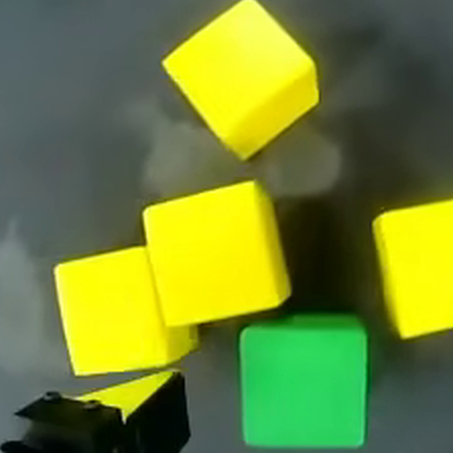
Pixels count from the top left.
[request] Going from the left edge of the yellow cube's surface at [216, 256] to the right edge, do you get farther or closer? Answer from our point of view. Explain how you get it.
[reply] Normal (right, down, forward): (-0.26, -0.06, -0.96)
Result: closer
